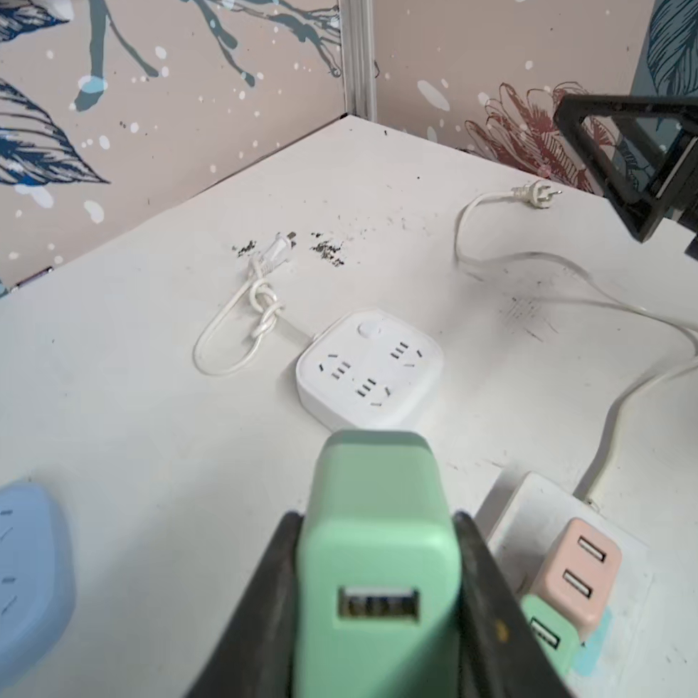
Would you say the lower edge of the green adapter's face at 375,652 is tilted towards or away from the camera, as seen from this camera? Away.
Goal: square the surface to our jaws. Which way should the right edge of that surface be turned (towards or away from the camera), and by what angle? Turn it towards the camera by 1°.
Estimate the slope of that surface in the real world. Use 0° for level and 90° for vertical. 50°.
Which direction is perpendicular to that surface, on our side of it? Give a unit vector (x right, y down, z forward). x=-0.02, y=0.14, z=-0.99
